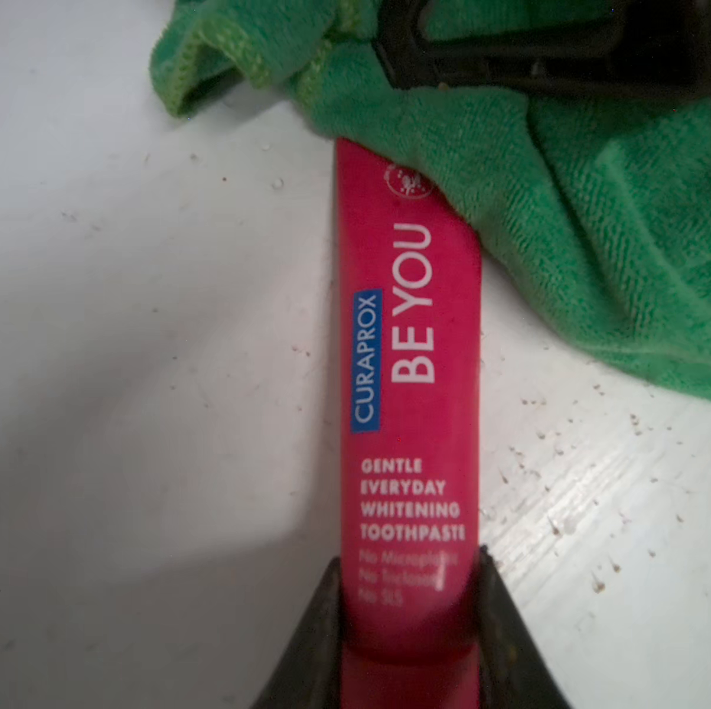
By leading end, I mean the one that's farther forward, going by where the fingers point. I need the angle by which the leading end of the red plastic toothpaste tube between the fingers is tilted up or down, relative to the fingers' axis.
Up by 50°.
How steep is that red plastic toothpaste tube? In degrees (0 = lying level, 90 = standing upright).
4°.
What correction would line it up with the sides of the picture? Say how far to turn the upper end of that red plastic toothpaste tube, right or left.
Turn it left by 1°.
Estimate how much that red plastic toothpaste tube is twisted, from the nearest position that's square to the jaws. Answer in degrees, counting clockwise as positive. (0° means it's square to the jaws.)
1
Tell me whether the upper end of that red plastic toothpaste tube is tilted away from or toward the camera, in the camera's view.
Away.
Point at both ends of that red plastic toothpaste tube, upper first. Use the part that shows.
[411, 139] and [405, 708]
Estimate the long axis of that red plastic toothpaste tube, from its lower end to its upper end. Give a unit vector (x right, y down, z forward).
[0.04, -0.98, 0.21]
